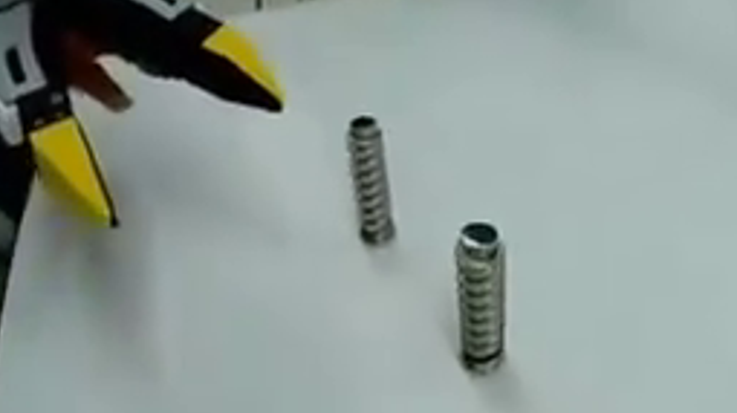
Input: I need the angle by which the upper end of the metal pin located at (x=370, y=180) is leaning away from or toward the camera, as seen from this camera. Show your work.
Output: Ends: upper (x=361, y=116); lower (x=380, y=244)
Axis, lower to upper (right, down, forward): x=-0.13, y=-0.80, z=-0.59
Result: 34 degrees toward.
